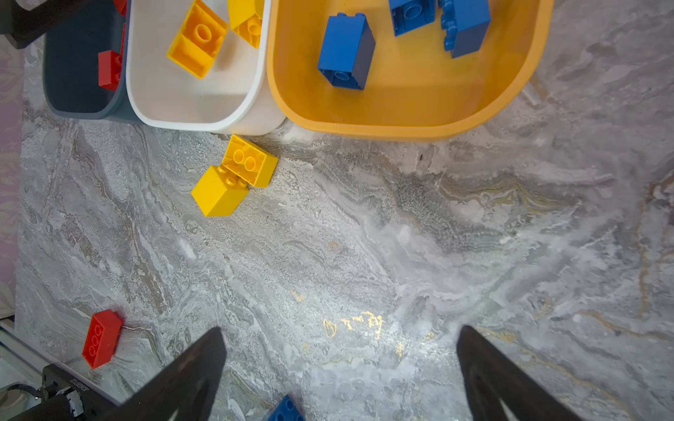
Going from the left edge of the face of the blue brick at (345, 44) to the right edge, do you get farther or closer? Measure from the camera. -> Closer
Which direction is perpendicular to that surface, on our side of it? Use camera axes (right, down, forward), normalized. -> [-0.36, 0.02, -0.93]
